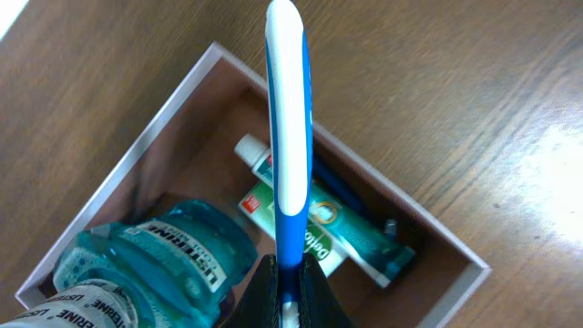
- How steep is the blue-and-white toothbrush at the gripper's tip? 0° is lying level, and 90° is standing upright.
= 23°
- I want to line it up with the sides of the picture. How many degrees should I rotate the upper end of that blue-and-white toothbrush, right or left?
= 0°
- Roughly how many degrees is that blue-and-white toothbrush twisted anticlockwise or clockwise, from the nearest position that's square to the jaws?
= 1° anticlockwise
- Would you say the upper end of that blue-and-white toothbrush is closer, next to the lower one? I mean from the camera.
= yes
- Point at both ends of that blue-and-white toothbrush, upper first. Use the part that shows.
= x=290, y=0 and x=291, y=327
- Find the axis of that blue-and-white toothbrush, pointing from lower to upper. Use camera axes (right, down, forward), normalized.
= (0.00, -0.93, -0.37)
